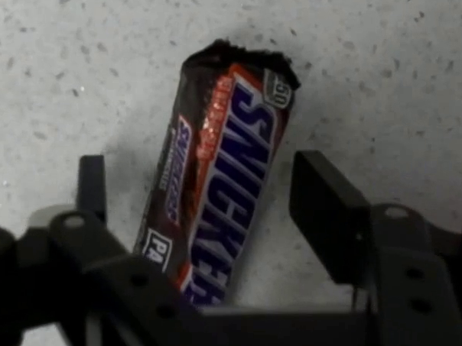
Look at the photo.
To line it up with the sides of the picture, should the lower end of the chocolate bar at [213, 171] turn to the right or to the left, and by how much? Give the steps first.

Ends: lower [175, 298]; upper [251, 46]
Result: turn it 17° to the right

